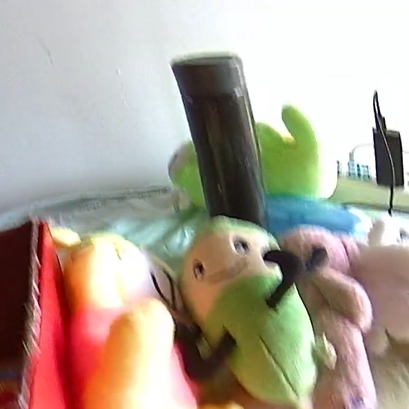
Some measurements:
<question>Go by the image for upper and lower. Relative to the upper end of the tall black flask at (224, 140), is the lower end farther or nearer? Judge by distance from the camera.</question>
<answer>Farther.</answer>
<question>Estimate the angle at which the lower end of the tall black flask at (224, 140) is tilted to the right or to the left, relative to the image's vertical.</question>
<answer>Right by 11 deg.</answer>
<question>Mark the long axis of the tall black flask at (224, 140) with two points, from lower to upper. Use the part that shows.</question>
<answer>(238, 228) and (203, 53)</answer>
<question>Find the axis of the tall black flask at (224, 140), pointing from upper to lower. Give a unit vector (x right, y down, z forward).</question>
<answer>(0.11, 0.91, 0.39)</answer>
